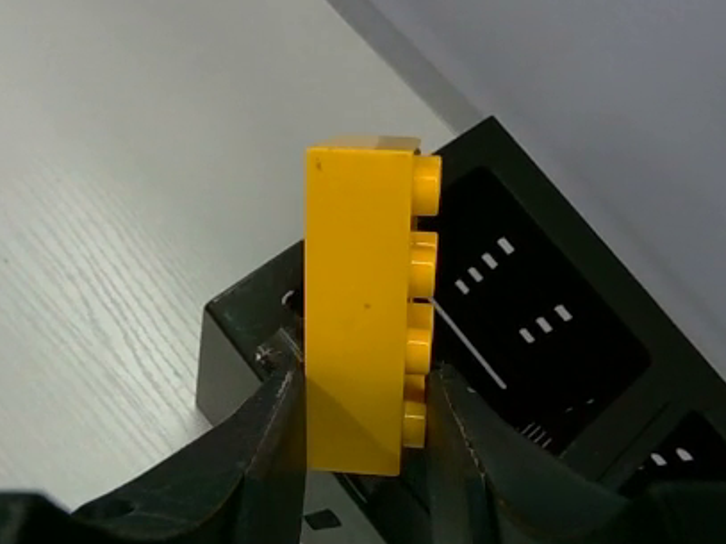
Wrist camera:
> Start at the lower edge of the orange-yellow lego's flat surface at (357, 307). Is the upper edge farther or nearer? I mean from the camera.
Nearer
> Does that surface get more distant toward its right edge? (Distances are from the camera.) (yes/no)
No
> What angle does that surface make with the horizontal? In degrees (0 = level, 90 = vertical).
41 deg
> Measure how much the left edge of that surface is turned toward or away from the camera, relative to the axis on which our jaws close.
7 deg away
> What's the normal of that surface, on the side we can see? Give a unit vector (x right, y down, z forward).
(-0.14, 0.22, -0.97)
